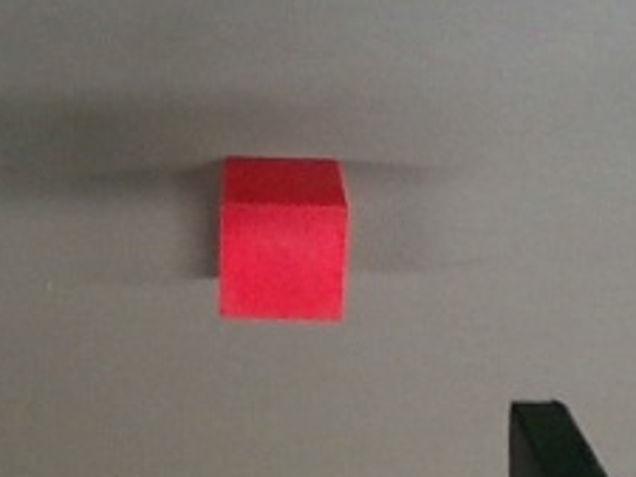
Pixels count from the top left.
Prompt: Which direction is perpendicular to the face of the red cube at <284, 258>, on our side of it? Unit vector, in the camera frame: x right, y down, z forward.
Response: [0.05, 0.37, -0.93]

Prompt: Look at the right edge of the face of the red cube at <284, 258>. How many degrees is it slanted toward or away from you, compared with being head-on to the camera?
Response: 2 deg away.

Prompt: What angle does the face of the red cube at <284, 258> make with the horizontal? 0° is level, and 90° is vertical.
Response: 4 deg.

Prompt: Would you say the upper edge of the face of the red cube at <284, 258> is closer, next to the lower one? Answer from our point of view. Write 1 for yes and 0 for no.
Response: 1

